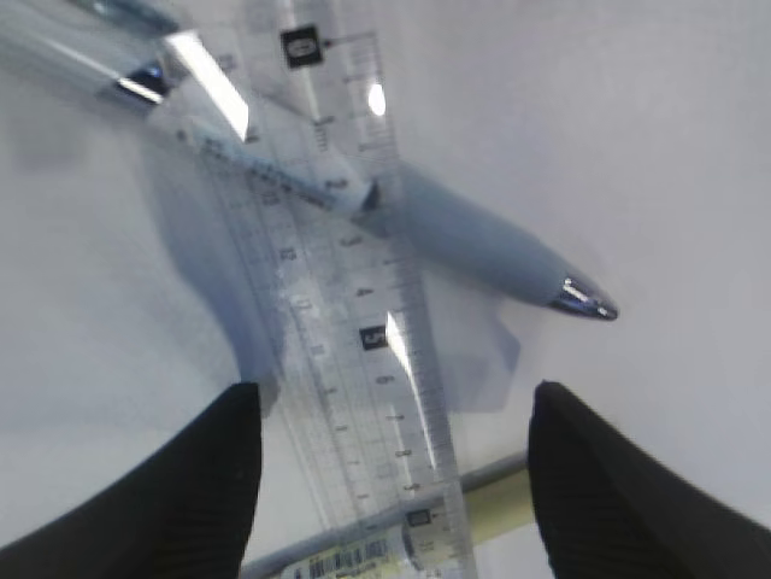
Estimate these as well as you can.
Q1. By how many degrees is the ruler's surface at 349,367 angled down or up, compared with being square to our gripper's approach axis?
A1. Down by 11°.

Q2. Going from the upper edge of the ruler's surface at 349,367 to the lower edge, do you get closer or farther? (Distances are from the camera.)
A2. Farther.

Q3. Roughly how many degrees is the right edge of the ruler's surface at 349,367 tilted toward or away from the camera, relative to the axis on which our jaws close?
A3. Toward by 1°.

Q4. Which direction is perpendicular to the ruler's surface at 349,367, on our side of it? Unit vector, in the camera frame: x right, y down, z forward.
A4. (-0.02, 0.56, -0.83)

